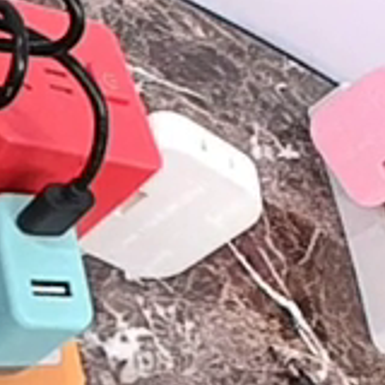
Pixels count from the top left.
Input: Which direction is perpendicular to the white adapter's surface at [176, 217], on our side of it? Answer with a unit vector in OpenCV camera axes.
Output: (0.08, 0.77, -0.63)
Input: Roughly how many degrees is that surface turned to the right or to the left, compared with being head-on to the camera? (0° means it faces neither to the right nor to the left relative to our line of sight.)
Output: Right by 6°.
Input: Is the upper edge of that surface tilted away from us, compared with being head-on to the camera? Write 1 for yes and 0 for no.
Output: 0
